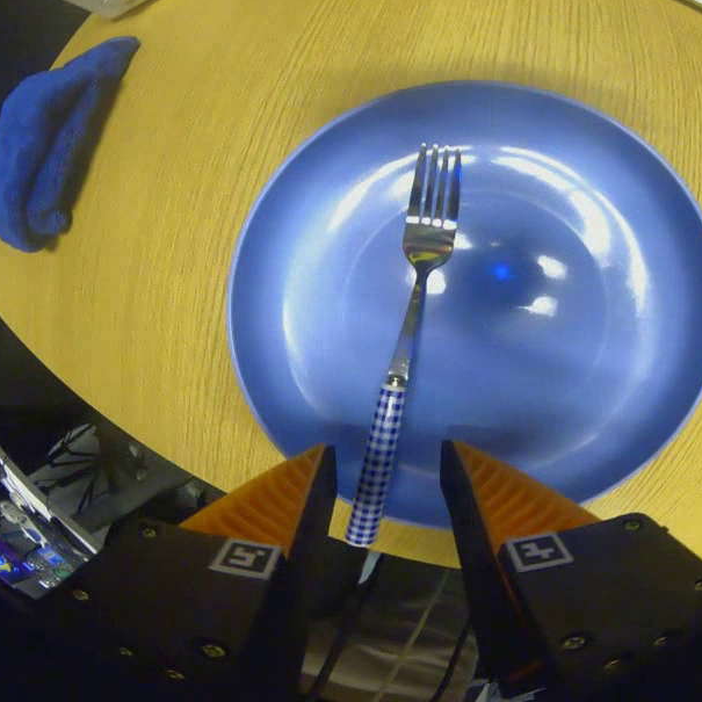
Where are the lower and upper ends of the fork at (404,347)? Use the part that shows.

(355,546) and (447,146)

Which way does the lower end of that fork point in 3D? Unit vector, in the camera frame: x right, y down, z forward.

x=-0.20, y=0.98, z=0.01

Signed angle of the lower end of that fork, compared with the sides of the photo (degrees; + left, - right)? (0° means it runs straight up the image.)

13

